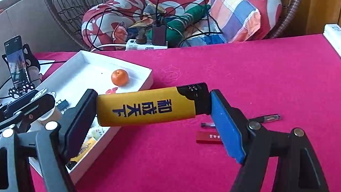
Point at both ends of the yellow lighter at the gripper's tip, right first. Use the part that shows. 210,97 and 96,112
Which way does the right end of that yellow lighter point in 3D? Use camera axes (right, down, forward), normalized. (0.98, -0.15, 0.09)
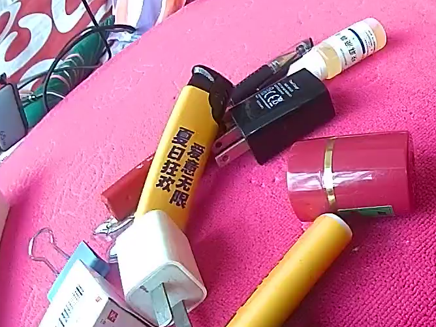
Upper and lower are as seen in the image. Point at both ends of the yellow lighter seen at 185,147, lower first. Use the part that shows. 157,224 and 220,73
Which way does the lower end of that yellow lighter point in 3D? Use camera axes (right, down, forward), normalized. (-0.34, 0.87, -0.36)
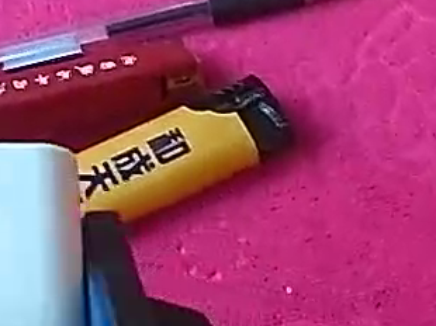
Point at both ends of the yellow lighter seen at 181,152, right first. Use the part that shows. 282,102 and 79,200
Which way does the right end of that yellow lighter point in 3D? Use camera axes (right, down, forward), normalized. (0.87, -0.42, 0.26)
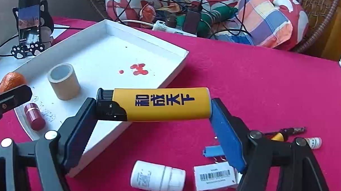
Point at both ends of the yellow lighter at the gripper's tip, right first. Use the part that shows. 211,103 and 96,103
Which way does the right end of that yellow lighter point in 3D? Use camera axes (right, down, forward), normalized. (1.00, -0.01, 0.10)
